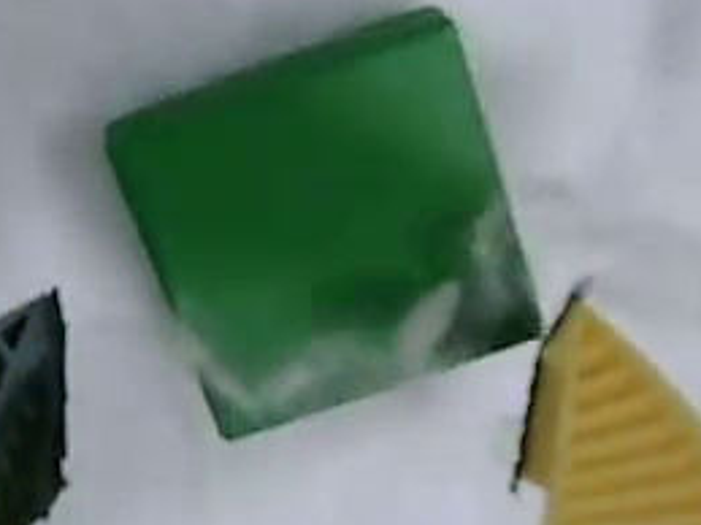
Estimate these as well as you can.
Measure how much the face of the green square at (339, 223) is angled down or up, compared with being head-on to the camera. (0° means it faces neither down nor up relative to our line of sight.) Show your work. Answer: Normal (right, down, forward): x=0.15, y=0.41, z=-0.90
Result: 23 degrees down
